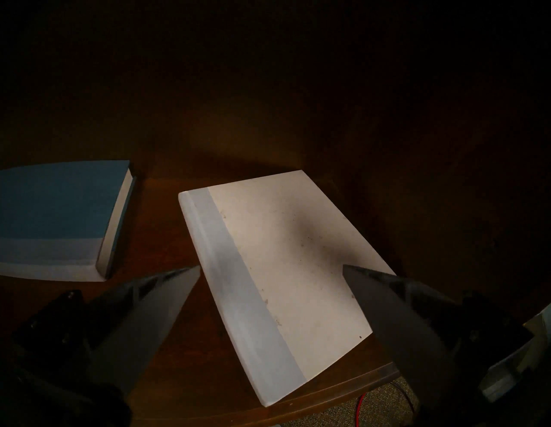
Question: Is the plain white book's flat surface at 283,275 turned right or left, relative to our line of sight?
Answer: Right

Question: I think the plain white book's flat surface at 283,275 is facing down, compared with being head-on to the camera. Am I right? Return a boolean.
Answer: False

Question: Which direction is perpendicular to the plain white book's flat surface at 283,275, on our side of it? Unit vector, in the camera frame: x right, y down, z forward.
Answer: x=0.20, y=-0.66, z=-0.72

